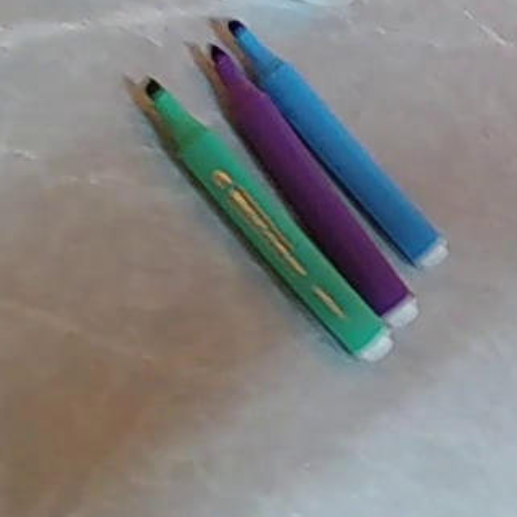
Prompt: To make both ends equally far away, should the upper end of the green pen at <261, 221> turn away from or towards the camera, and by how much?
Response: Turn it 2 degrees away from the camera.

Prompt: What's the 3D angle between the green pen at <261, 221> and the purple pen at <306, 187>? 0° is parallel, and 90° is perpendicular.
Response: 10 degrees.

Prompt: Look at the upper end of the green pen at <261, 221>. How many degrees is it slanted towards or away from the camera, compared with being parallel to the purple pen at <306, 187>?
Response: 8 degrees towards.

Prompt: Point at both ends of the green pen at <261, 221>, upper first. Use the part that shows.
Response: <146, 82> and <382, 356>

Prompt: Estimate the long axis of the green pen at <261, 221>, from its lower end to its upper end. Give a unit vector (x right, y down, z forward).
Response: x=-0.67, y=-0.74, z=-0.06

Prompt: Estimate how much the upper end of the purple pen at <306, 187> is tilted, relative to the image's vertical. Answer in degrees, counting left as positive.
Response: 35

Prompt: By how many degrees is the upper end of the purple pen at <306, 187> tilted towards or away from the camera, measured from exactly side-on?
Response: 7 degrees away.

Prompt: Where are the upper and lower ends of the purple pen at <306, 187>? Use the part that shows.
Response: <211, 49> and <405, 323>

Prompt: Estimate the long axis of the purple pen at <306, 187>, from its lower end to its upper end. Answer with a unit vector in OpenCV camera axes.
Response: x=-0.58, y=-0.81, z=0.09

